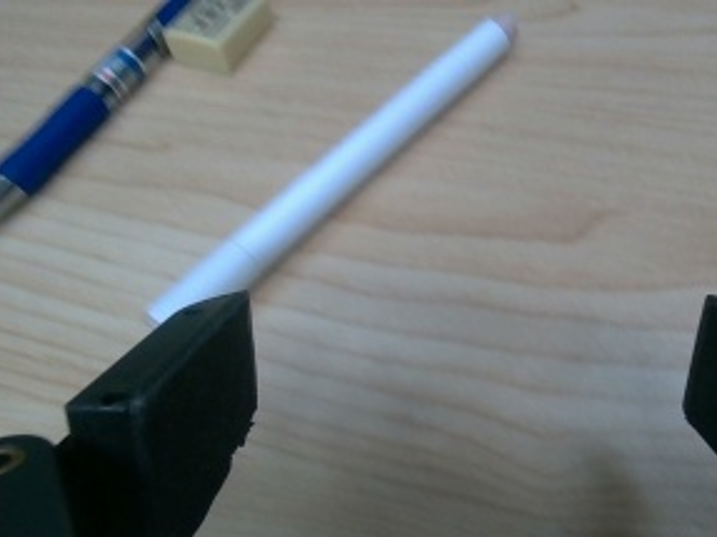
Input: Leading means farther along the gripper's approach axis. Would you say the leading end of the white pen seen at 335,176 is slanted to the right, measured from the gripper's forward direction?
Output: Yes.
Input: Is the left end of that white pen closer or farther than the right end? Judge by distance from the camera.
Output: Closer.
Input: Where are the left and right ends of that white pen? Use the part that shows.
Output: 161,328 and 515,21
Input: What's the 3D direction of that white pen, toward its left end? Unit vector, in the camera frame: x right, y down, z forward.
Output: [-0.67, 0.66, -0.34]
